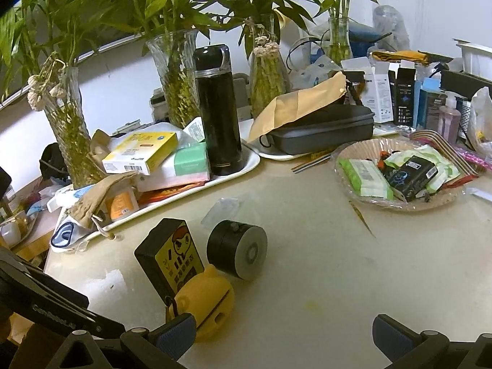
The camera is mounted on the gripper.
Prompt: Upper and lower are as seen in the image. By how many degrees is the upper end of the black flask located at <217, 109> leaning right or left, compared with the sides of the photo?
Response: left by 9 degrees

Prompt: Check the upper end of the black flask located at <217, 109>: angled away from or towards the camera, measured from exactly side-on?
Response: towards the camera

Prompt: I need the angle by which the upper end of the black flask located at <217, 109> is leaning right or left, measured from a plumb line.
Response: right by 1 degree

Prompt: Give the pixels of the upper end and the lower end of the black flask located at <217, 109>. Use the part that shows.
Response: <208, 45> and <229, 174>

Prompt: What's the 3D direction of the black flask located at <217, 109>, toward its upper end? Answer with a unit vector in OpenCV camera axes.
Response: (-0.15, -0.87, -0.46)

